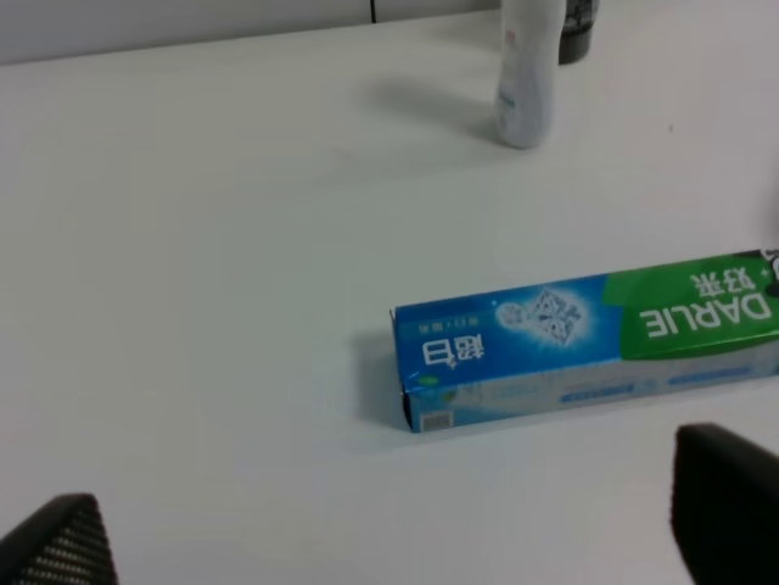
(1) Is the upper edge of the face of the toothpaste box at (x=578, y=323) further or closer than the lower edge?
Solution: Further
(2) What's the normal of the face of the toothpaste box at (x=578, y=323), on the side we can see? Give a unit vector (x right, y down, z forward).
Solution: [-0.08, -0.60, -0.80]
